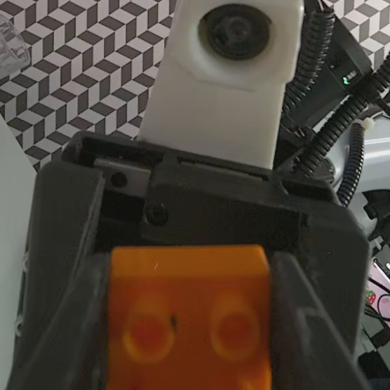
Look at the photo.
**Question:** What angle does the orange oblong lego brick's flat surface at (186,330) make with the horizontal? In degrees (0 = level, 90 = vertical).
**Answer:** 86°

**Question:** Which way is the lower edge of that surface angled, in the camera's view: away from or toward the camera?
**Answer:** away

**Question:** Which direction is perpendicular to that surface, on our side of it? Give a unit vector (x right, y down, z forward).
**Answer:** x=0.01, y=0.36, z=-0.93

